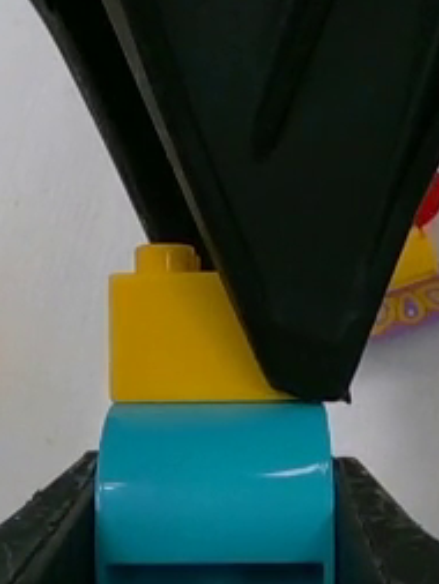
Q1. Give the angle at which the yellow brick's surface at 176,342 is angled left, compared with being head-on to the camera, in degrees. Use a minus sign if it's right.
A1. 5

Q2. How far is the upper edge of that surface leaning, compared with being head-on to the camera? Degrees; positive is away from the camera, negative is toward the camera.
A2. 1

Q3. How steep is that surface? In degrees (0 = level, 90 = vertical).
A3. 17 degrees

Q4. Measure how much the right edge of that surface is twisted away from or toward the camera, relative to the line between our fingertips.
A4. 0 degrees

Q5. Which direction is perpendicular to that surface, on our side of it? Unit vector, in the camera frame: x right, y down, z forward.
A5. (-0.04, -0.07, -1.00)

